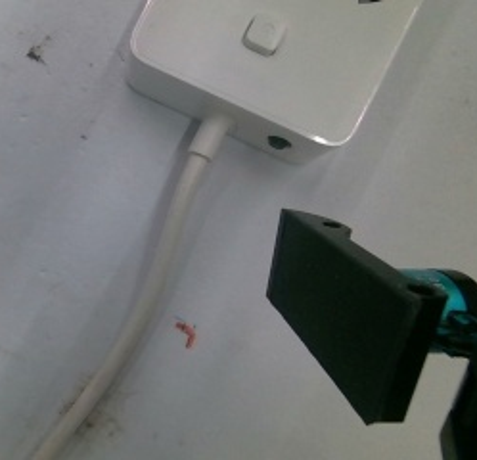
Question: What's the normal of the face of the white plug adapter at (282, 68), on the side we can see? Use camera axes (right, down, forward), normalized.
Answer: [0.29, -0.05, -0.96]

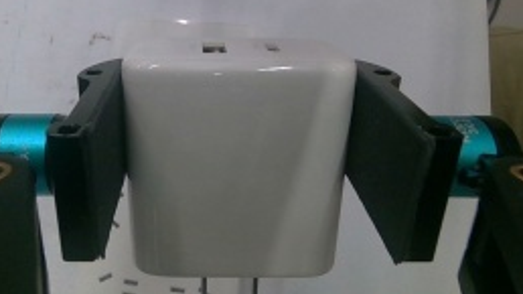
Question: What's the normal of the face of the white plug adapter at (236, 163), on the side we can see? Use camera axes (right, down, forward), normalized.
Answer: [0.14, 0.38, -0.91]

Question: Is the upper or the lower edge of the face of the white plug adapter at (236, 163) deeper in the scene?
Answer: Lower.

